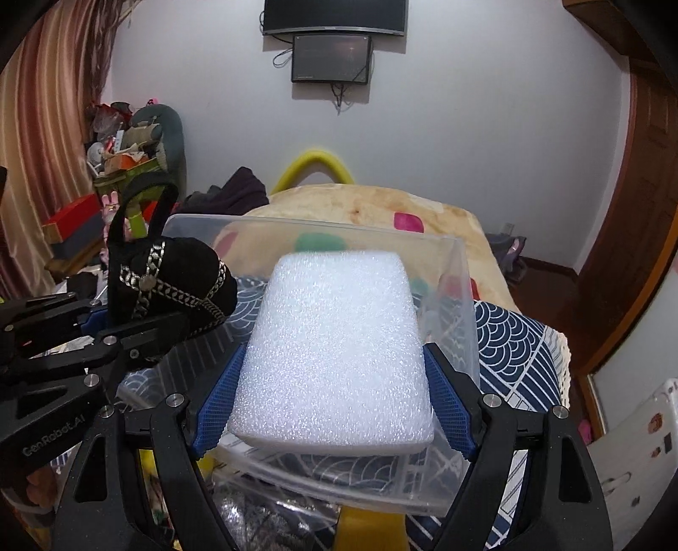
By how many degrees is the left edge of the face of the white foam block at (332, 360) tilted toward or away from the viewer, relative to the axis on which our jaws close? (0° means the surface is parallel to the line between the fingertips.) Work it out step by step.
Normal (right, down, forward): [-0.10, -0.75, -0.66]
Line between the fingertips: [1.00, 0.00, 0.03]
Result: Away by 7°.
